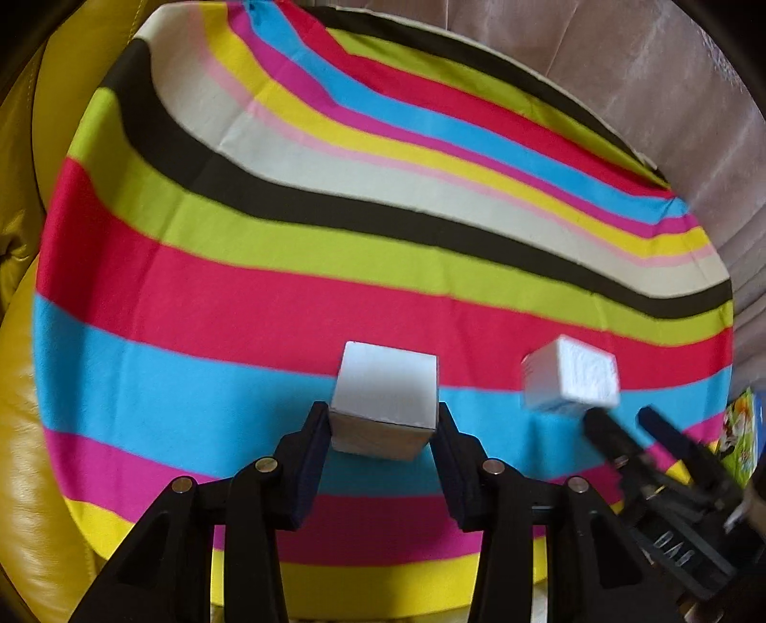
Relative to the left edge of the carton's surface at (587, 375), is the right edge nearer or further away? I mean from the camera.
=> Further away.
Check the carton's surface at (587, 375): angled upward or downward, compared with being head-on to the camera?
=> Up.
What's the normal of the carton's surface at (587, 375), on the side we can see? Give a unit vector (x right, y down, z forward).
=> x=0.22, y=-0.45, z=-0.87
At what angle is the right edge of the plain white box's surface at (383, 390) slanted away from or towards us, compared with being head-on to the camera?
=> Away by 6 deg.
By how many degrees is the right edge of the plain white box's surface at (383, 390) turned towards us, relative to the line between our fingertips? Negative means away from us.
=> -4
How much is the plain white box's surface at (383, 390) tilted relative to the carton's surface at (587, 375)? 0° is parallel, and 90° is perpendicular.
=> 13 deg.
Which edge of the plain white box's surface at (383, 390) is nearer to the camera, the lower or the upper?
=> Lower.
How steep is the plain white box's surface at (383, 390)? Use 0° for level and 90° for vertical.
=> 13 deg.
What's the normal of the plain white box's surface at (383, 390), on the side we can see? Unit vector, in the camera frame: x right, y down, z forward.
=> x=0.09, y=-0.62, z=-0.78
